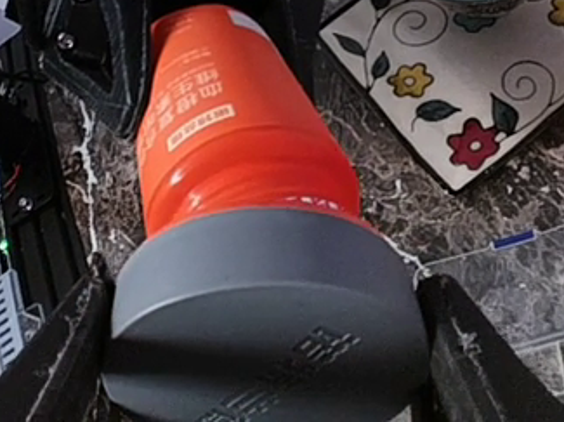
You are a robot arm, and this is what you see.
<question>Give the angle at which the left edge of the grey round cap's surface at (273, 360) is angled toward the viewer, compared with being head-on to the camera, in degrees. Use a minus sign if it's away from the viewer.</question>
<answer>3</answer>
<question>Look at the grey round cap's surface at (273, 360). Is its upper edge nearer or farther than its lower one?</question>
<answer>Nearer</answer>
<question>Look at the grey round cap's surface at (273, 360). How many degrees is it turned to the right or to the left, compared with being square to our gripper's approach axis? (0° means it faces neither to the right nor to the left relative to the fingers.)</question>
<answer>Right by 2 deg</answer>
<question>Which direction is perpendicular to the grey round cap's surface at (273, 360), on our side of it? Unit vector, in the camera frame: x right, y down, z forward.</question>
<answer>x=0.05, y=0.60, z=-0.80</answer>
